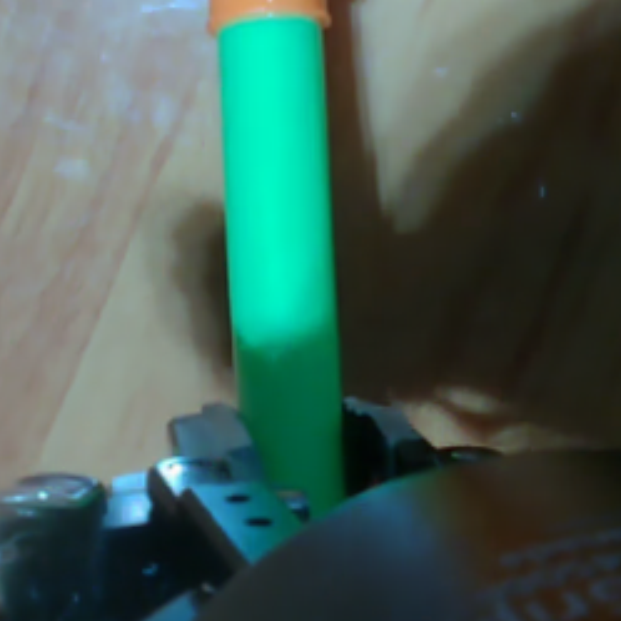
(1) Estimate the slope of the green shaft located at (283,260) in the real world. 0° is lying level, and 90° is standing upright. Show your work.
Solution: Ends: lower (301,512); upper (267,17)
Axis, upper to lower (right, down, forward): (0.06, 1.00, -0.03)
Up: (-0.01, 0.35, -0.94)
Result: 22°.
